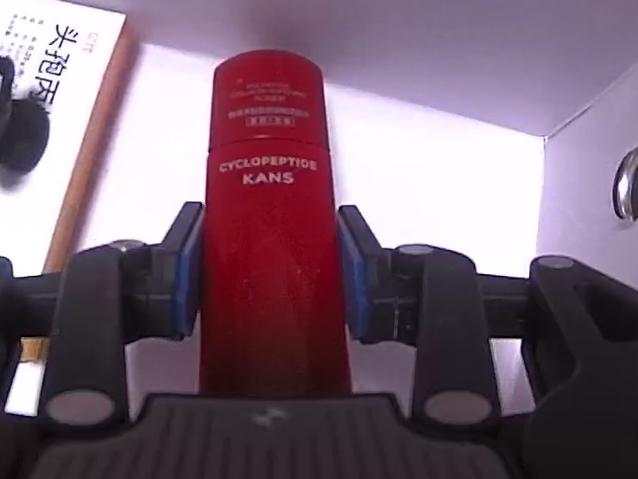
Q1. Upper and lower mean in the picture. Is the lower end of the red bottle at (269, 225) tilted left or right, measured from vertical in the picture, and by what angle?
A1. Right by 4°.

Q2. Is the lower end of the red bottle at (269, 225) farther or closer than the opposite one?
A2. Closer.

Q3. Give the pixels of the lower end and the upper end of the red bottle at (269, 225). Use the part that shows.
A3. (281, 397) and (259, 51)

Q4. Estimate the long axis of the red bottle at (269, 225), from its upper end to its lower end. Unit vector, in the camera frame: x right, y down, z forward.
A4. x=0.10, y=0.86, z=-0.50

